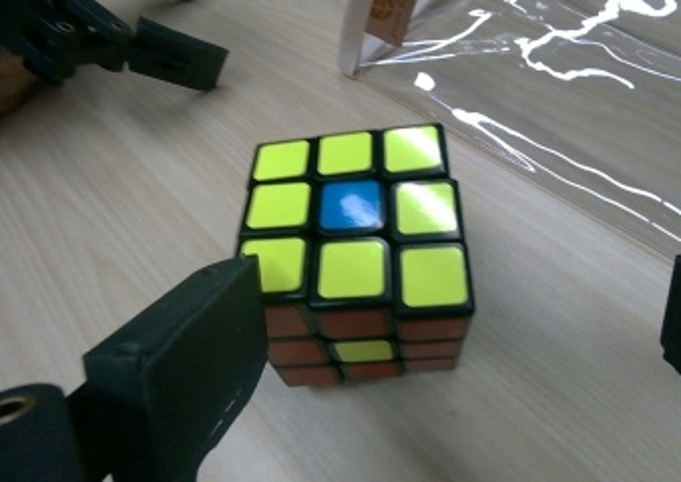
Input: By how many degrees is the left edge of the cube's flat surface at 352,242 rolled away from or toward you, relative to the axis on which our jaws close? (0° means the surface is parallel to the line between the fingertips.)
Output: Away from me by 2°.
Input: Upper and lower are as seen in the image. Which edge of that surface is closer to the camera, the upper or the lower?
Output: The lower edge.
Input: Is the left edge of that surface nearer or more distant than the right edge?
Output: More distant.
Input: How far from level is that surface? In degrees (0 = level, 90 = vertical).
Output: 4°.
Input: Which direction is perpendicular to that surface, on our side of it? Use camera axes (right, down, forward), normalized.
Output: [-0.19, -0.47, -0.86]
